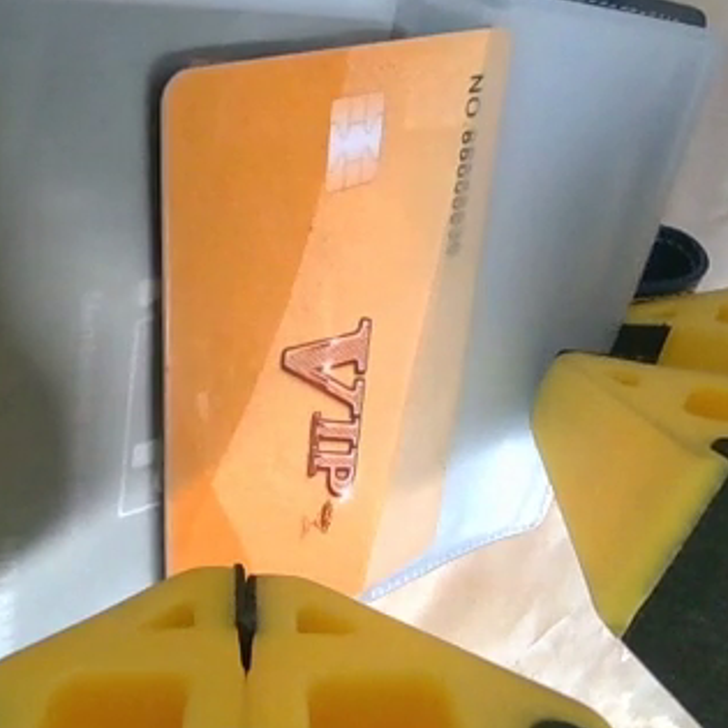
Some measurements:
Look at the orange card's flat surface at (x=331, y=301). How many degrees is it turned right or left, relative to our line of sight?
Right by 46 degrees.
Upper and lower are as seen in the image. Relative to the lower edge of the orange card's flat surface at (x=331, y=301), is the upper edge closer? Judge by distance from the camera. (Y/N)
Y
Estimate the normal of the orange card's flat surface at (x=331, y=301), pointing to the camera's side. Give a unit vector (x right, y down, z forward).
(0.70, 0.38, -0.60)
